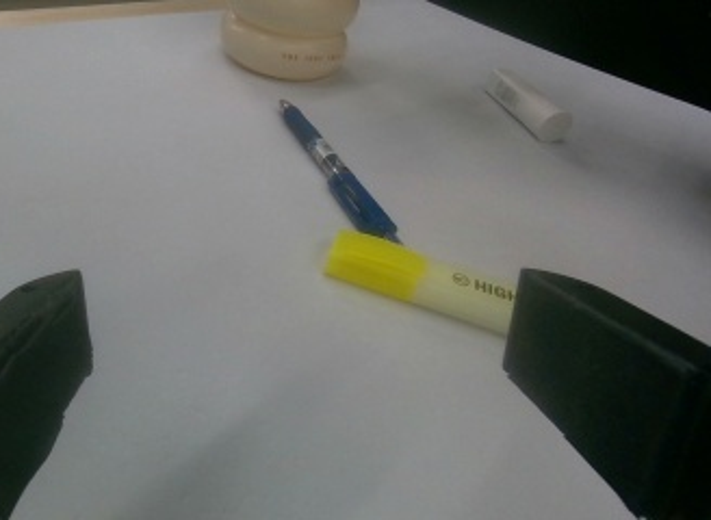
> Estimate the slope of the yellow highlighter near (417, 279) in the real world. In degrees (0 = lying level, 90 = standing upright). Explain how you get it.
Ends: right (514, 314); left (332, 248)
Axis, left to right (right, down, forward): (0.94, 0.35, 0.05)
Up: (0.28, -0.71, -0.64)
Result: 1 degree
